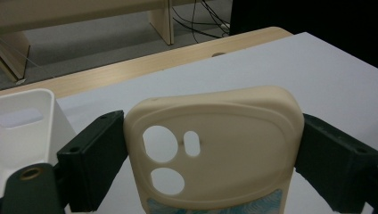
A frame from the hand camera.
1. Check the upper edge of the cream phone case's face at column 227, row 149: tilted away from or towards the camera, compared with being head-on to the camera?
towards
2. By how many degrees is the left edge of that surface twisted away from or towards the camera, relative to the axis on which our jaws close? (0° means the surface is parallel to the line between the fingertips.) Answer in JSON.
{"direction": "away", "degrees": 6}
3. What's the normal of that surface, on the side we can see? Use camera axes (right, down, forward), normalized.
[-0.10, 0.25, -0.96]
